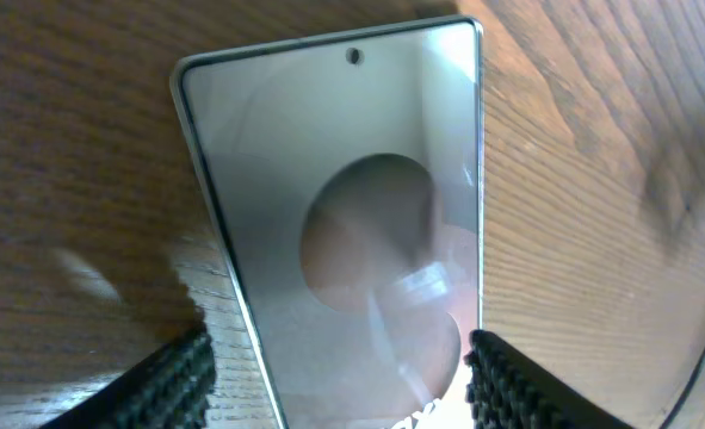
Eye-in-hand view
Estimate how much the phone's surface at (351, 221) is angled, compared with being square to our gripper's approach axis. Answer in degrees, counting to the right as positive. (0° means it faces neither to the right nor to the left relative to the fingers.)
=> 30
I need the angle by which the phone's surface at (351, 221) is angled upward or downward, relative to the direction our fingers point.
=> up by 8°
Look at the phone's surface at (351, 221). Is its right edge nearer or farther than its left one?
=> farther
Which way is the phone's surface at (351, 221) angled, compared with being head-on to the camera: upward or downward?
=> down
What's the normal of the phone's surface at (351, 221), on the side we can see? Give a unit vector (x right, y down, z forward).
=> (0.50, 0.28, -0.82)
